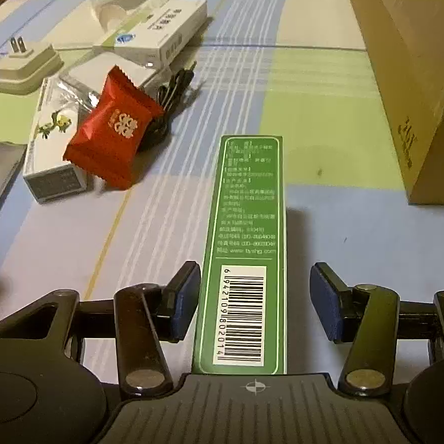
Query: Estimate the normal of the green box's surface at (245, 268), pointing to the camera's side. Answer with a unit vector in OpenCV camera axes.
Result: [-0.12, -0.60, -0.79]
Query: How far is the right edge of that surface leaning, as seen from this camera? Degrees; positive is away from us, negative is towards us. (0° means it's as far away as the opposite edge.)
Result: -5
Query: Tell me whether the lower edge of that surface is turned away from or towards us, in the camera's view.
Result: Towards us
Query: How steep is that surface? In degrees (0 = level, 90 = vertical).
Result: 4 degrees
